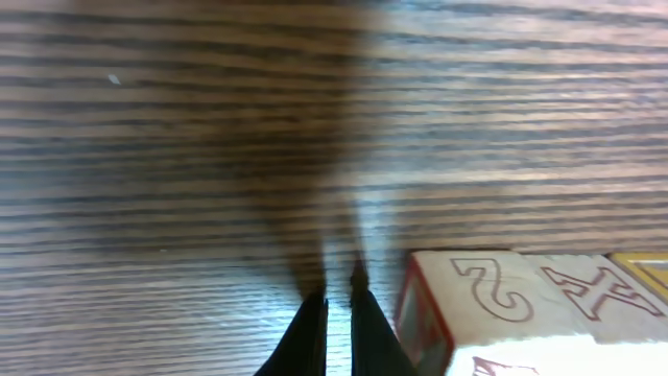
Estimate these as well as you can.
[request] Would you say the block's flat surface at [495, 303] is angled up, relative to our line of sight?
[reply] yes
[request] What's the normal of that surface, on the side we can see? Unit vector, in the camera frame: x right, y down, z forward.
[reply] [0.06, -0.90, -0.44]
